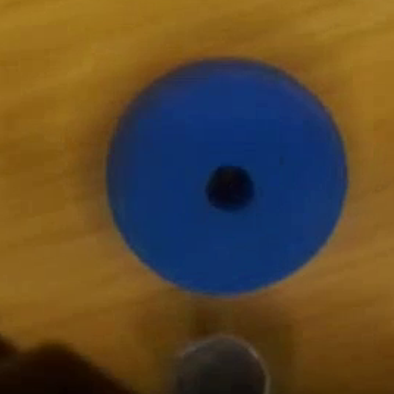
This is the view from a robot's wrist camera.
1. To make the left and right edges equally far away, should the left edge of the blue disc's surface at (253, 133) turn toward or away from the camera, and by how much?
Turn it 11° away from the camera
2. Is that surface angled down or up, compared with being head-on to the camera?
Down
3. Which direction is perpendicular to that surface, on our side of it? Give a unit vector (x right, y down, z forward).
[0.13, 0.32, -0.94]
